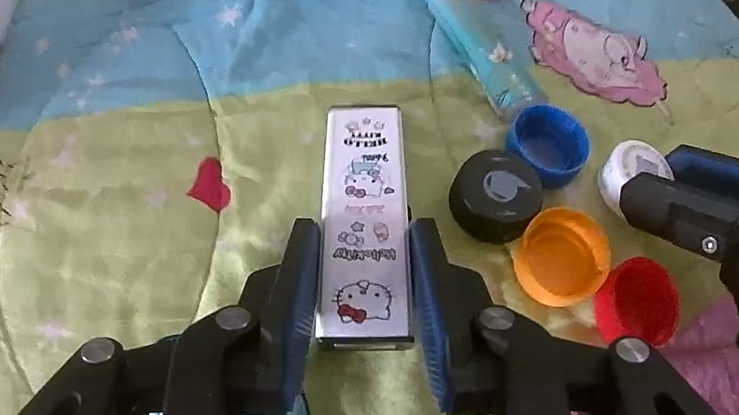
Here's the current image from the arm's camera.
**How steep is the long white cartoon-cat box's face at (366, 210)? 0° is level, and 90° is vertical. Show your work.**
Normal (right, down, forward): x=0.01, y=-0.44, z=-0.90
Up: x=0.11, y=-0.48, z=-0.87
Result: 6 degrees.

